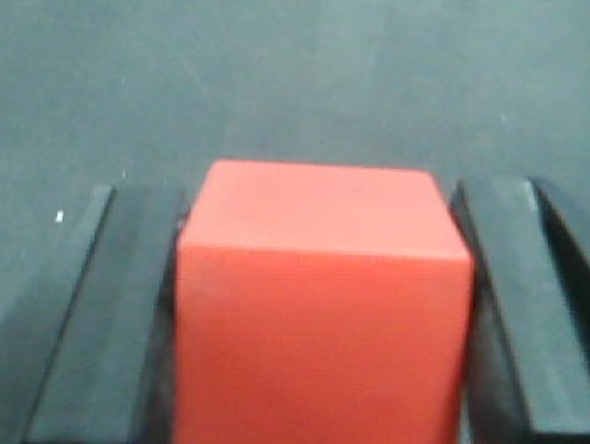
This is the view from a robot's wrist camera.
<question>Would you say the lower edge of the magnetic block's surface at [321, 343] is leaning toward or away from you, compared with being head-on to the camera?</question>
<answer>away from me</answer>
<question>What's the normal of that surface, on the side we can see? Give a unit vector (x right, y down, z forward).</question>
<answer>[-0.03, 0.45, -0.89]</answer>
